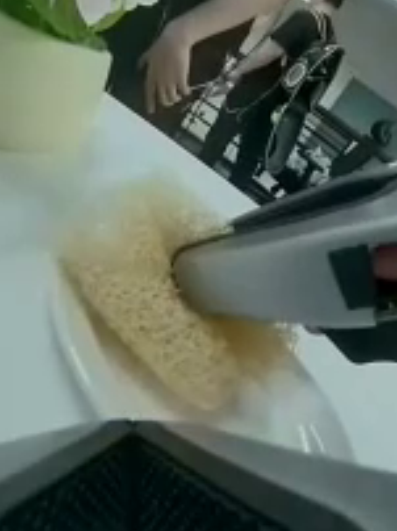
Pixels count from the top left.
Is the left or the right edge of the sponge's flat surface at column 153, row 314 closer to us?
The left edge.
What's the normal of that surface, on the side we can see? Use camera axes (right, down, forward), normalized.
[0.28, -0.02, -0.96]
